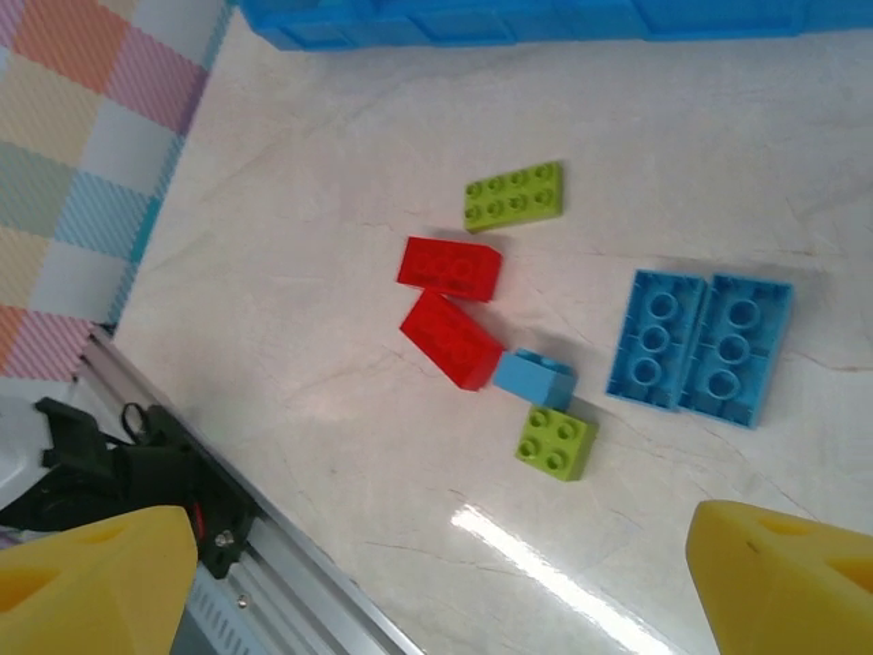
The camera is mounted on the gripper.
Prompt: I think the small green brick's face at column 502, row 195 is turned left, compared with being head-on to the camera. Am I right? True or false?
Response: true

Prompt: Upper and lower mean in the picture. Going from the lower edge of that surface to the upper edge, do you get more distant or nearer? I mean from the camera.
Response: more distant

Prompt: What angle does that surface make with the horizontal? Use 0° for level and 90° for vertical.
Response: 2 degrees

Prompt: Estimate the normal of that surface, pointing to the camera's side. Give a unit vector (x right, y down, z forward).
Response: x=-0.59, y=-0.16, z=-0.79

